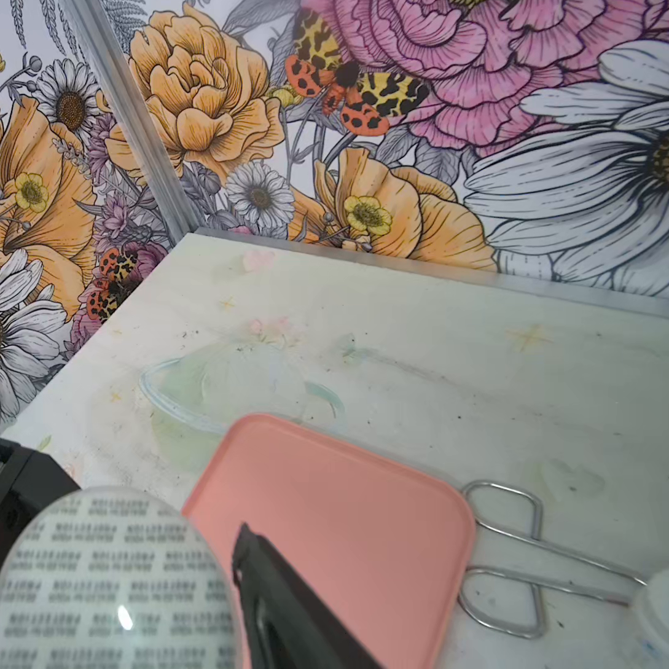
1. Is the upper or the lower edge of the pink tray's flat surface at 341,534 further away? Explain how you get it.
Normal (right, down, forward): [-0.15, -0.65, -0.74]
Result: Upper.
